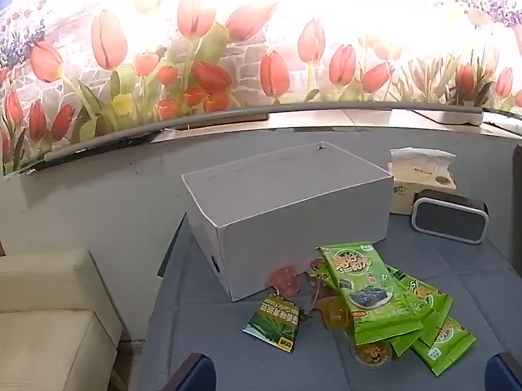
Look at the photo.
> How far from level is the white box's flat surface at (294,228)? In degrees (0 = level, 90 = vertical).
89 deg
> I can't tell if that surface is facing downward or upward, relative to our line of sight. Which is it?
Downward
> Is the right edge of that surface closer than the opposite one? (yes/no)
No
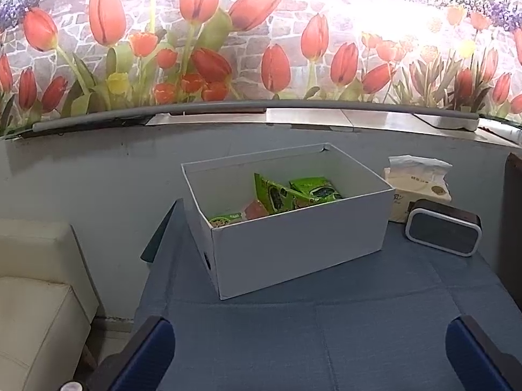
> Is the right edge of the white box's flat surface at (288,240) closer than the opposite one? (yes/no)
No
